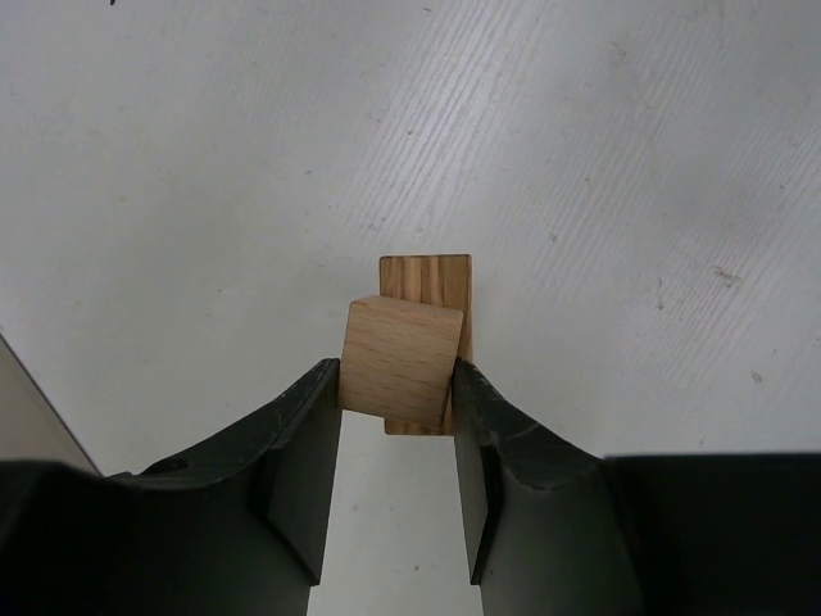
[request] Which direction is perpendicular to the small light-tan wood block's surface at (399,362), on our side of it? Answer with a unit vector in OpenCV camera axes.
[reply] [-0.17, 0.12, -0.98]
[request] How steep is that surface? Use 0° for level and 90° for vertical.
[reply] 3°.
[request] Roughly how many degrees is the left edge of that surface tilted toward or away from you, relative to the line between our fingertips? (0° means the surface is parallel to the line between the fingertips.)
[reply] 9° away from me.
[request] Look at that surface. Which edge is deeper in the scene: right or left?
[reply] The left edge.
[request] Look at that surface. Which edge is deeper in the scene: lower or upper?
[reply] The lower edge.
